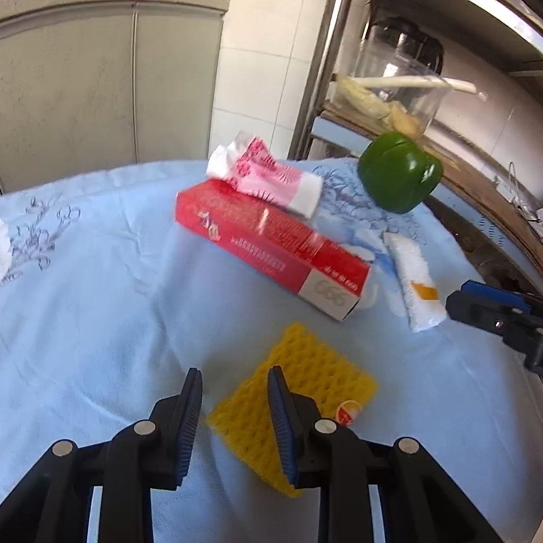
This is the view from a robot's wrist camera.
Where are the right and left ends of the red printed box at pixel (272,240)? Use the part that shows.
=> (359,298) and (181,188)
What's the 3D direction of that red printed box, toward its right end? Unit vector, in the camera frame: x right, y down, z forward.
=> [0.82, 0.54, -0.17]
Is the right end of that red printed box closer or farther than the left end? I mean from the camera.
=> Closer
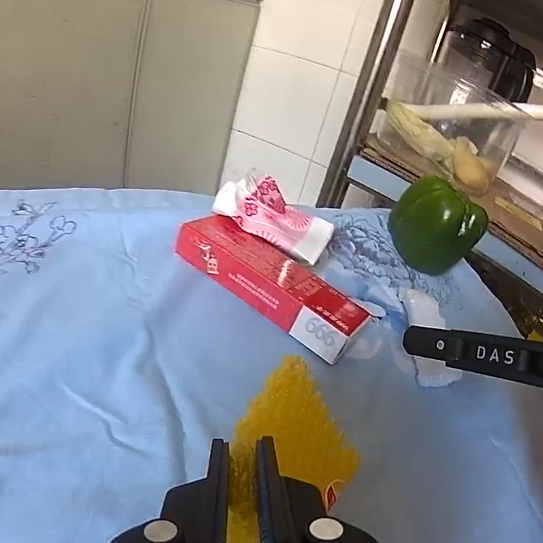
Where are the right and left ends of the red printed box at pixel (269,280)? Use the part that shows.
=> (353,342) and (184,221)
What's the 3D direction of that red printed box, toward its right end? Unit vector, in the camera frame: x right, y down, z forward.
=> [0.77, 0.54, -0.35]
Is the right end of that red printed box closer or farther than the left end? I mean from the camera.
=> Closer
